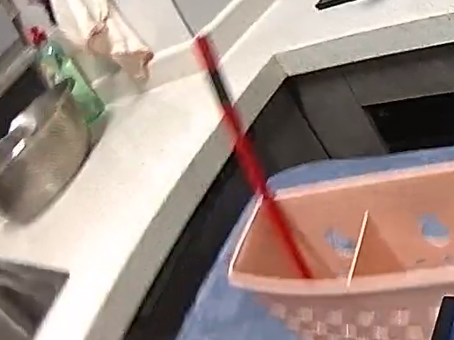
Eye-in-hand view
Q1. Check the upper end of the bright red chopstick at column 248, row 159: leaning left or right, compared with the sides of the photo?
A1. left

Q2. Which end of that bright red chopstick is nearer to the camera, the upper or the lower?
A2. upper

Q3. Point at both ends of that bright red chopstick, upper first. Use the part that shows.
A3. column 199, row 35 and column 307, row 279

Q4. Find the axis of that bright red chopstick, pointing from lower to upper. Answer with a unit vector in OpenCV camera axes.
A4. (-0.43, -0.89, -0.14)

